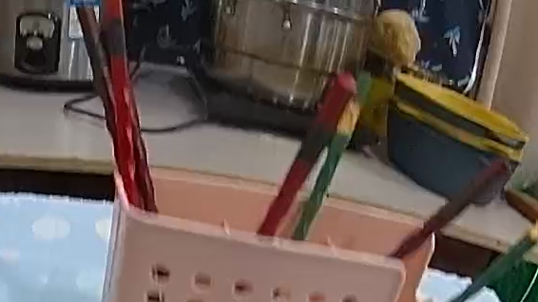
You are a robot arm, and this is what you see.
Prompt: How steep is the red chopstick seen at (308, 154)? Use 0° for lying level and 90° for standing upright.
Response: 70 deg.

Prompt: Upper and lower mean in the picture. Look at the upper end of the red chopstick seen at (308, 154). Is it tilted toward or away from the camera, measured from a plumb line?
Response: Toward.

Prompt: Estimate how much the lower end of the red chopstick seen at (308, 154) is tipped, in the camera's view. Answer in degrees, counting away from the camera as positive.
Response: 33

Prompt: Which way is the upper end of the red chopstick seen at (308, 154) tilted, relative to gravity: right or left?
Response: Right.

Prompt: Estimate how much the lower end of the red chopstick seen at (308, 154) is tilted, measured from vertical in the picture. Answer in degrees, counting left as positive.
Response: 28

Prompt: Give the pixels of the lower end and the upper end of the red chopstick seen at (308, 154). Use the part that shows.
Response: (263, 236) and (351, 73)

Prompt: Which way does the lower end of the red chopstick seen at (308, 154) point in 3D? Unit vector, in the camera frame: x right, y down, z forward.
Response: [-0.37, 0.74, 0.56]

